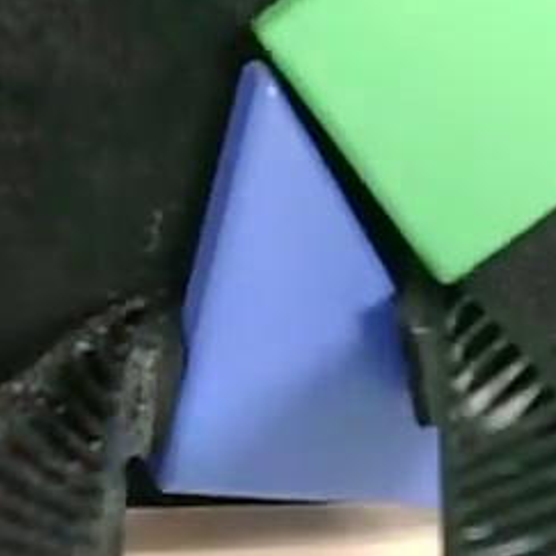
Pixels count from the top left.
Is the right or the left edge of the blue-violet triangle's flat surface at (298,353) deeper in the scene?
The right edge.
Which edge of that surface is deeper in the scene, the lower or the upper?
The lower edge.
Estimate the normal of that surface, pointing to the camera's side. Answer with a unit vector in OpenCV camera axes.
x=0.27, y=0.38, z=-0.89
